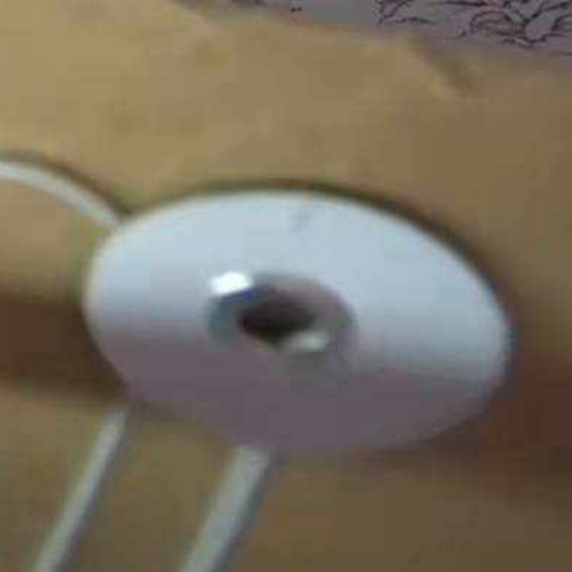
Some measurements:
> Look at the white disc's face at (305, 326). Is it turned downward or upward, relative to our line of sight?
Down
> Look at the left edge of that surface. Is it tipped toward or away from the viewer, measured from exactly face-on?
Toward
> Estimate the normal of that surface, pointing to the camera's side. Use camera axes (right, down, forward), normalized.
[0.17, 0.70, -0.69]
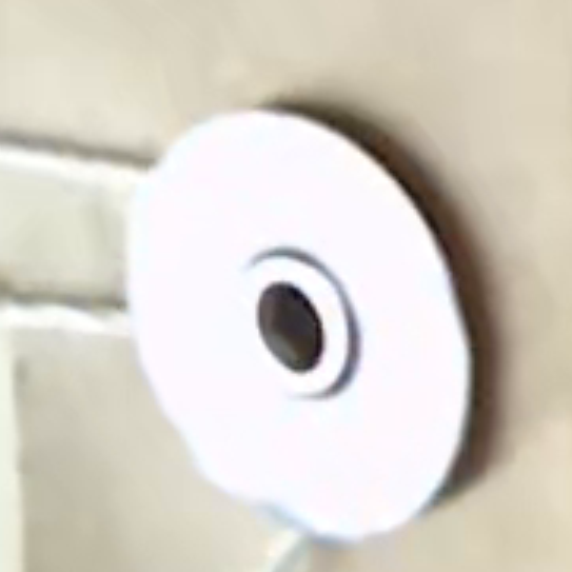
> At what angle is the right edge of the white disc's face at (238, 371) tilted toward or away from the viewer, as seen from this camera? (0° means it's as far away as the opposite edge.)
Toward by 53 degrees
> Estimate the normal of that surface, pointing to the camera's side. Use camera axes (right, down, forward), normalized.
[-0.76, 0.22, -0.61]
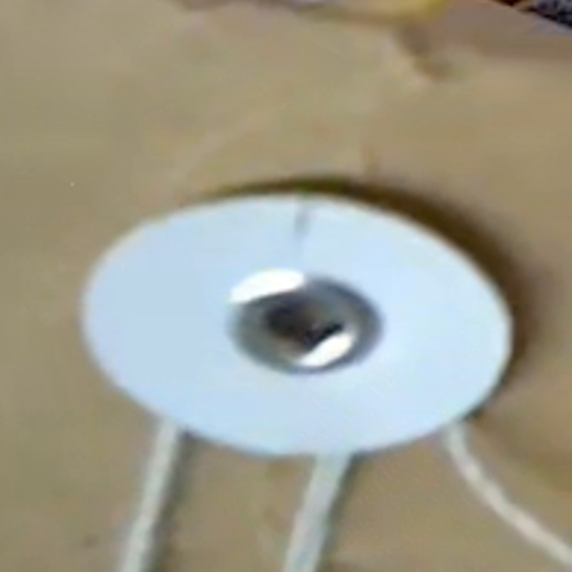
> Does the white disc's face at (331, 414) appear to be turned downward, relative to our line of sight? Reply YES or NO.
YES
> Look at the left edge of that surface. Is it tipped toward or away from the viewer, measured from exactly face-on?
Away
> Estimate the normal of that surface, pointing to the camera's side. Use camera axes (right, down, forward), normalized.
[-0.19, 0.74, -0.64]
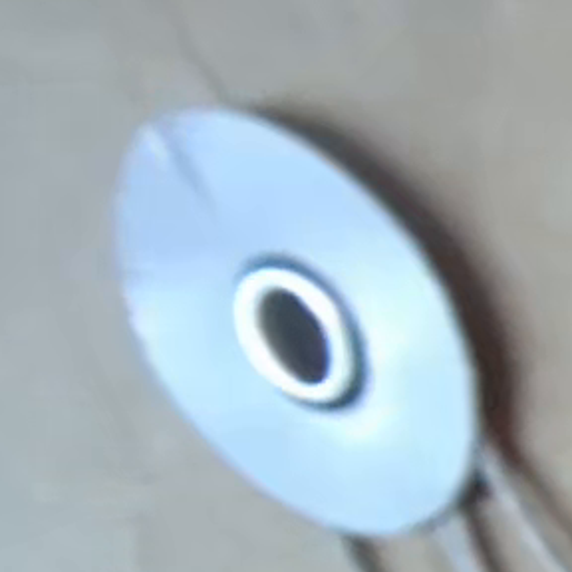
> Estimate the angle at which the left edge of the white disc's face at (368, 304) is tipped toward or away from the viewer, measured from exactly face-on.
Away by 49 degrees
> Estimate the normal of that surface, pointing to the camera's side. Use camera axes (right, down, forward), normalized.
[-0.75, 0.23, -0.62]
